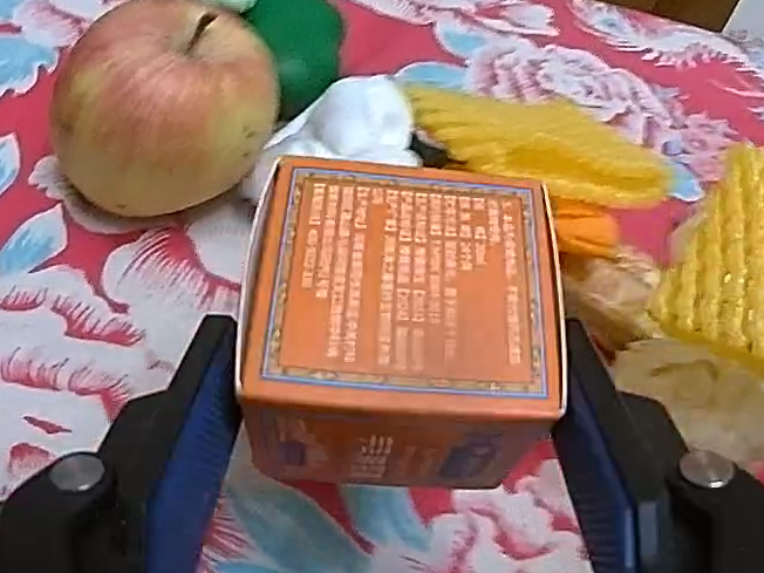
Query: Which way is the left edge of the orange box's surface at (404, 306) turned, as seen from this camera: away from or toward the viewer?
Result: Toward
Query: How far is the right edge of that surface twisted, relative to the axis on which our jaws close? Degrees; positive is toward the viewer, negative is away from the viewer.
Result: -7
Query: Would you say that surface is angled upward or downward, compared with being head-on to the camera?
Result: Up
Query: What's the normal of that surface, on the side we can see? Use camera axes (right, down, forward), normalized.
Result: x=0.11, y=-0.46, z=-0.88
